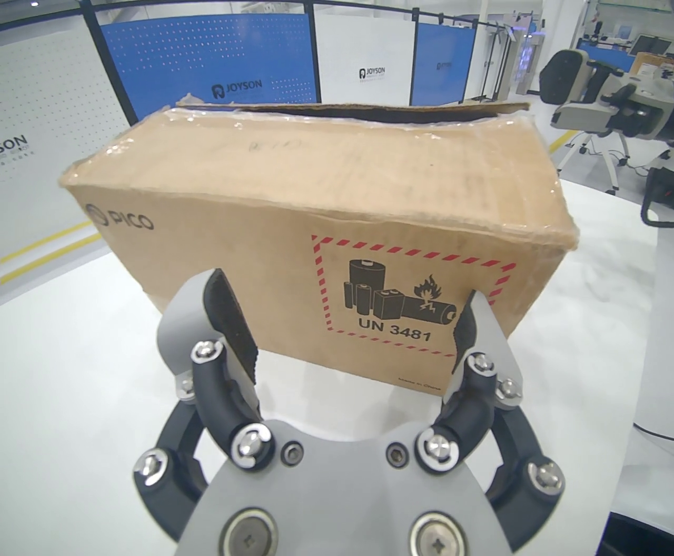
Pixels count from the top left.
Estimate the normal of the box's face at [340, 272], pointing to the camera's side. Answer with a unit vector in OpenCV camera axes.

(-0.26, 0.69, -0.68)

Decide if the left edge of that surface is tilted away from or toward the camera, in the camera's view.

away

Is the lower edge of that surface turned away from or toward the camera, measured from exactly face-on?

away

